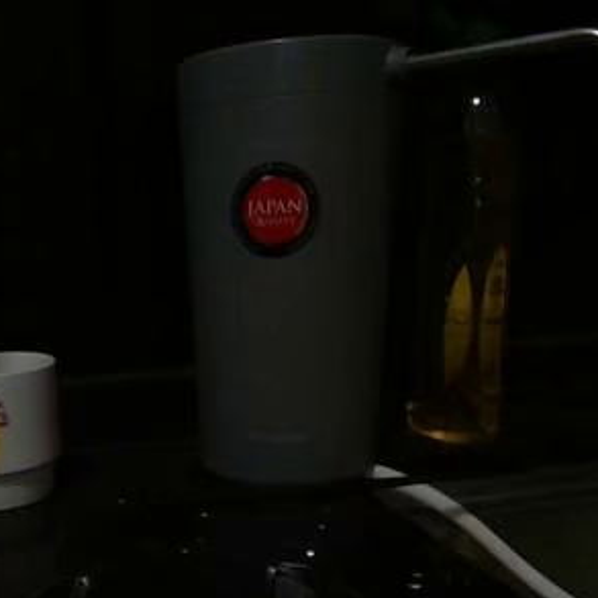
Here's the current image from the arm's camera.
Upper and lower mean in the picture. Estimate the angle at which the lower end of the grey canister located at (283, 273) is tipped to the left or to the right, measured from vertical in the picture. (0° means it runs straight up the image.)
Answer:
to the right by 1 deg
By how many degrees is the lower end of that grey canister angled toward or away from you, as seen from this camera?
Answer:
away from me by 8 deg
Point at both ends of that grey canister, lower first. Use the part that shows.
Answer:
(287, 482) and (277, 39)
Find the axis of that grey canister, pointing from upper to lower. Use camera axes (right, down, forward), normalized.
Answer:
x=0.04, y=0.99, z=0.15
